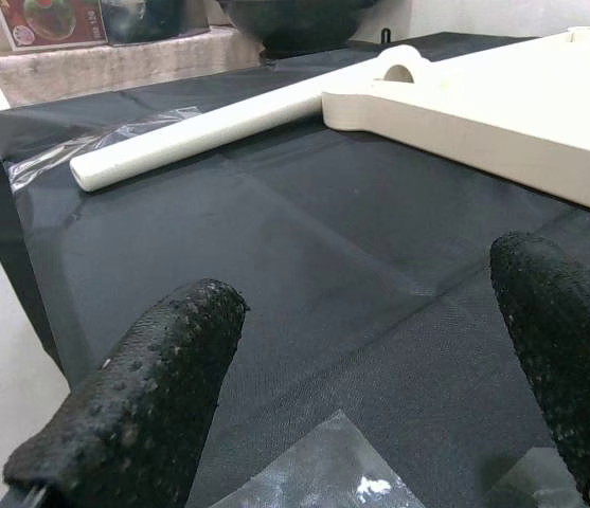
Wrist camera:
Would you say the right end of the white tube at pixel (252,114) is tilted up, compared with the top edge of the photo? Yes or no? Yes.
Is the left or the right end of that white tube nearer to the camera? The left end.
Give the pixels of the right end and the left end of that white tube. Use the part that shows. (418,51) and (77,181)
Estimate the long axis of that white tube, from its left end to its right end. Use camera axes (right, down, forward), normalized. (0.81, -0.47, 0.34)
